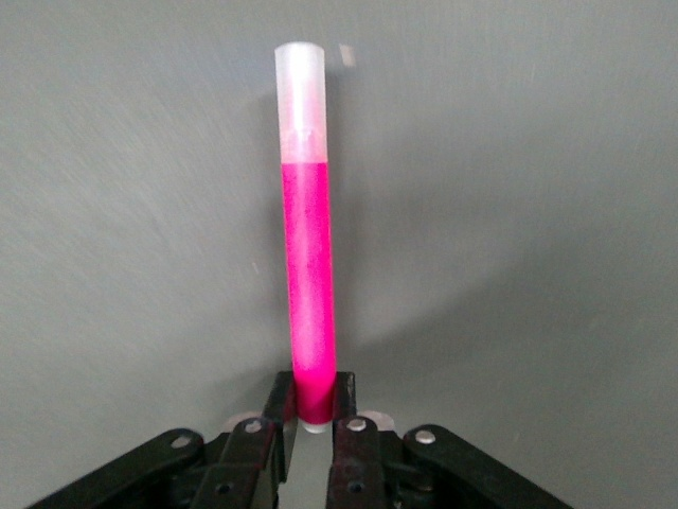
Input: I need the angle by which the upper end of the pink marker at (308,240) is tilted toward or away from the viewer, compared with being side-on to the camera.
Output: toward the viewer by 5 degrees
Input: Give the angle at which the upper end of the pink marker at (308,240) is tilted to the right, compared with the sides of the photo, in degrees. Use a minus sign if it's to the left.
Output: -3
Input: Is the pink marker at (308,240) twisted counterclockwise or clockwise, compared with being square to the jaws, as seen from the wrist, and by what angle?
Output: counterclockwise by 1 degree
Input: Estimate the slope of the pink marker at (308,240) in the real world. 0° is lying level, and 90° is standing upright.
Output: 4 degrees
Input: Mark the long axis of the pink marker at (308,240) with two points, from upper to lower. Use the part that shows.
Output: (299,42) and (317,430)
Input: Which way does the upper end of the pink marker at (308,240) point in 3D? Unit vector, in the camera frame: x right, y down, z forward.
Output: x=-0.04, y=-0.99, z=-0.11
